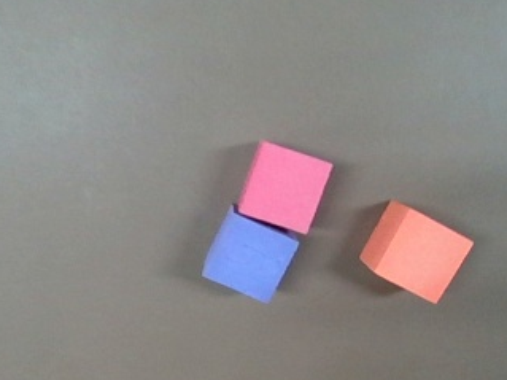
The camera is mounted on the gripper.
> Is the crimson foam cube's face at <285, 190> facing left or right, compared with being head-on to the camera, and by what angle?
6° right.
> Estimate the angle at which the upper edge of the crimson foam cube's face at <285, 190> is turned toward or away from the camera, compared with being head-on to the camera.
5° toward the camera.
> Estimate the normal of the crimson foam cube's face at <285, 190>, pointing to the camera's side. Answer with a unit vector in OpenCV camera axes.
x=0.05, y=0.08, z=-1.00
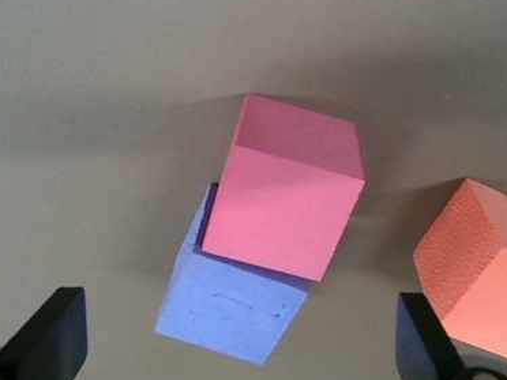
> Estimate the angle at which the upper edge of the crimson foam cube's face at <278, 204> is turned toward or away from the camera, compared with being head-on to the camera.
34° toward the camera.
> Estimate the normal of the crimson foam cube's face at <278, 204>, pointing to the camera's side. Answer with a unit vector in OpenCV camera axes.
x=-0.07, y=0.53, z=-0.84
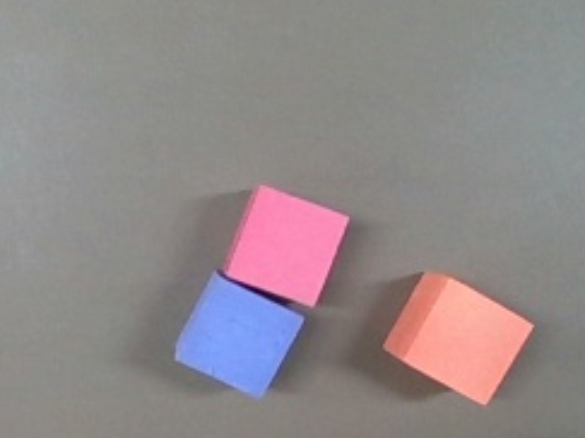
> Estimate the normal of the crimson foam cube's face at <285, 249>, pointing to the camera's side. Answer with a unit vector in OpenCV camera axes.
x=0.12, y=-0.02, z=-0.99
